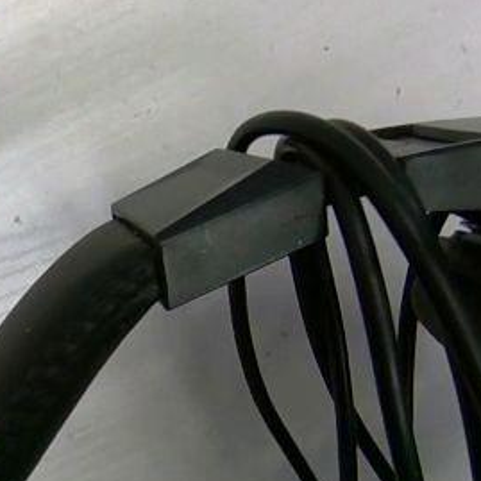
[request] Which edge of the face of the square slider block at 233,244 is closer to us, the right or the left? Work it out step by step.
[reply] Normal (right, down, forward): x=0.52, y=0.17, z=-0.84
Result: the left edge
